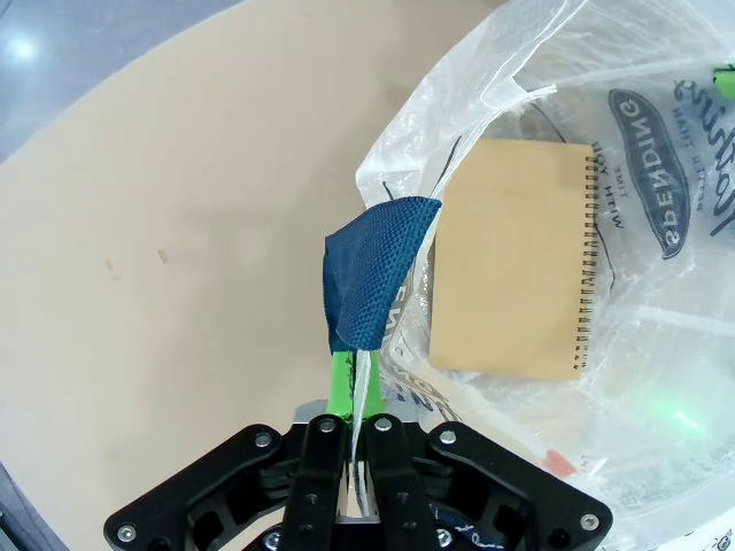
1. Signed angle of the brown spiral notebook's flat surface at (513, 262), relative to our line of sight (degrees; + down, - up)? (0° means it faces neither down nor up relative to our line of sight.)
2
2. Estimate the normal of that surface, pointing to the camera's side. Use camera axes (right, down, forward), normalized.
[-0.09, 0.06, -0.99]
